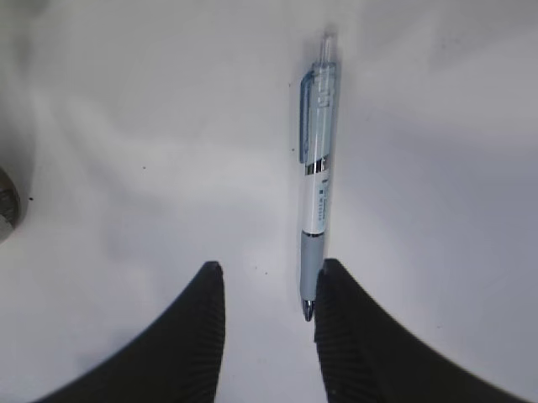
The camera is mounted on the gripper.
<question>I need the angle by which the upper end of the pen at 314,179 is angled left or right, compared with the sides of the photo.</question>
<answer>2° right.</answer>
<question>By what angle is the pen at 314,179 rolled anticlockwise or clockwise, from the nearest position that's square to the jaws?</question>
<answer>0°.</answer>
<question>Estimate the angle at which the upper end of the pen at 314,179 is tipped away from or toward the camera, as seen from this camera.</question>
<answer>21° toward.</answer>
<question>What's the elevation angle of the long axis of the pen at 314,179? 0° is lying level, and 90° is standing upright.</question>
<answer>1°.</answer>
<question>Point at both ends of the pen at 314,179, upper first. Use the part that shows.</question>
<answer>320,34 and 309,321</answer>
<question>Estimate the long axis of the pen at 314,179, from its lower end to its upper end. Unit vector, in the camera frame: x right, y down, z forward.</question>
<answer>[0.00, -0.93, -0.37]</answer>
